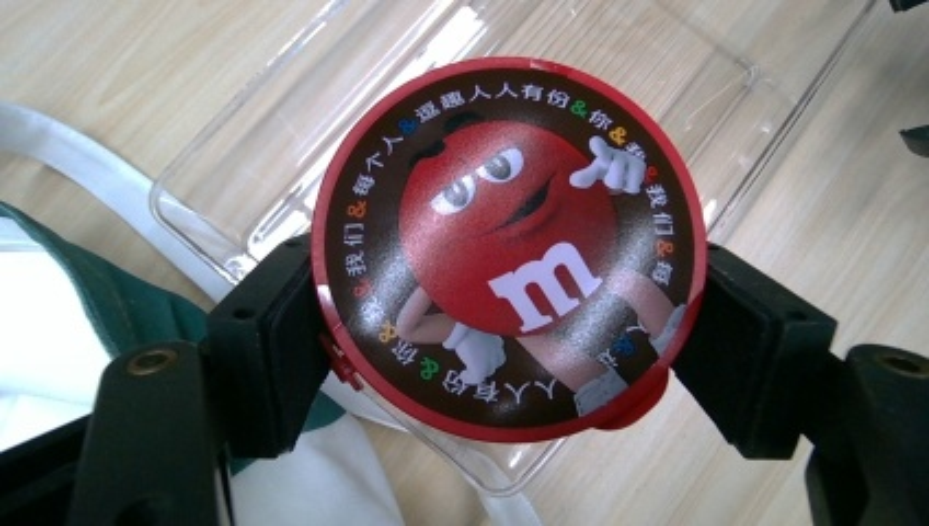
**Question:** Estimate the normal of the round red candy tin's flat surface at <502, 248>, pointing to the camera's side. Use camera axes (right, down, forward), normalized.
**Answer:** [0.01, -0.12, -0.99]

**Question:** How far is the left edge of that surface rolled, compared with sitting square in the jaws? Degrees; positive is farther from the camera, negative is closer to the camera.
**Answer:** 0

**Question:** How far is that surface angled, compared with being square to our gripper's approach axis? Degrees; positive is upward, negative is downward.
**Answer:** 24

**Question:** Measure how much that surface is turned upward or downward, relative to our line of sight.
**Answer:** up by 8 deg

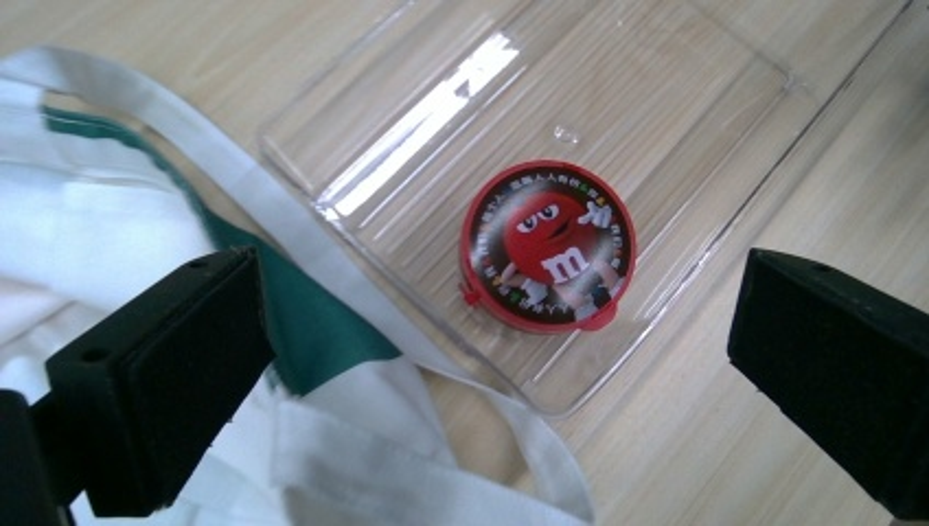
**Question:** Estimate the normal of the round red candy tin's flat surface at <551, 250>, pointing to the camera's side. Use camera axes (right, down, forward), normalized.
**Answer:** [-0.02, -0.31, -0.95]

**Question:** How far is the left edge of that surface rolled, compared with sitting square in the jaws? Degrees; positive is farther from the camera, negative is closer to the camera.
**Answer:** 1

